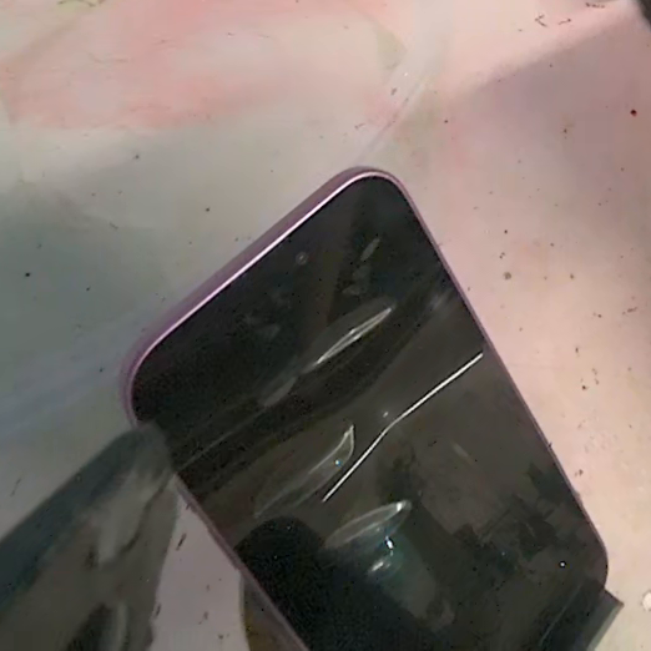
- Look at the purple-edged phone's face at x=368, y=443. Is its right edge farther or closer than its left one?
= farther
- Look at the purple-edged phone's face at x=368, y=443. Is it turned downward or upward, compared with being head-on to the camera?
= down
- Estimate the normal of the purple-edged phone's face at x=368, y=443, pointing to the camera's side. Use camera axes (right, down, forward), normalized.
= x=0.37, y=0.29, z=-0.88
